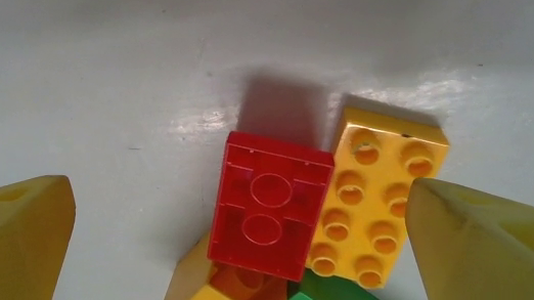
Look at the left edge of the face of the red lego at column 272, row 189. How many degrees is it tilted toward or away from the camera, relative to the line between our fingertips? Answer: Away from the camera by 12 deg
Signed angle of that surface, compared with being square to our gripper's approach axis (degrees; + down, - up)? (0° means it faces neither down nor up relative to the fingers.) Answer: -9
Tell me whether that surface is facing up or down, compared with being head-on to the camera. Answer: Down
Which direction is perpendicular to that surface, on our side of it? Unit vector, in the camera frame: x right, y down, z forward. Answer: (-0.15, 0.51, -0.85)
